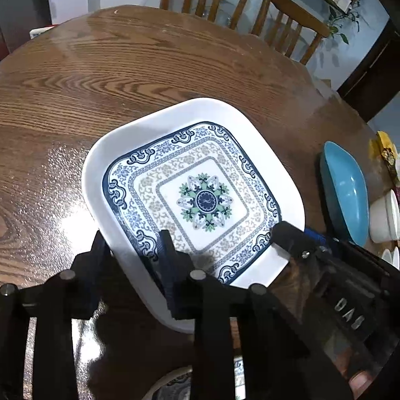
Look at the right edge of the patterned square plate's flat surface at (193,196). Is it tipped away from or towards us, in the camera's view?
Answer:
away from us
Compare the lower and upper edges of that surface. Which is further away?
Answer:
the upper edge
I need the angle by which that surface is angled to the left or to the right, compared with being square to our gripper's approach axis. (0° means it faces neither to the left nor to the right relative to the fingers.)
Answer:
4 degrees to the right
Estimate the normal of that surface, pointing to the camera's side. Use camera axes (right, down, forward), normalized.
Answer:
x=0.36, y=-0.26, z=-0.90
